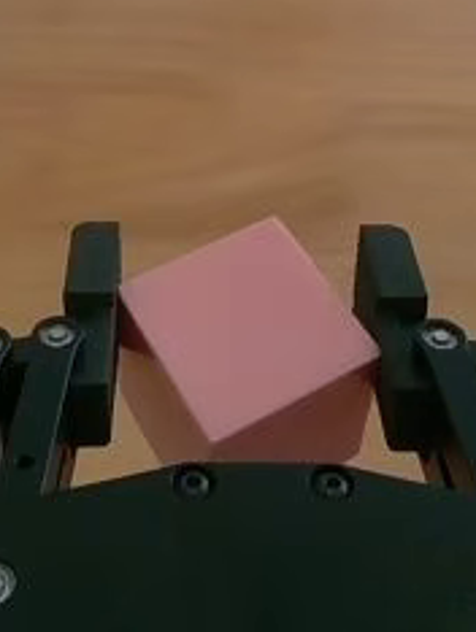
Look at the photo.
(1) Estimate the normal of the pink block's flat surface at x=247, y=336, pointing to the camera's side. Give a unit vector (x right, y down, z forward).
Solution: x=0.01, y=-0.61, z=-0.79
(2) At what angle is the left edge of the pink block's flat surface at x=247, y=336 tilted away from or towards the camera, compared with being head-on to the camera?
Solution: 1° towards.
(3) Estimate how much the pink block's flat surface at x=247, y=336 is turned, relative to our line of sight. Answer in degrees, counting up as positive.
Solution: 37
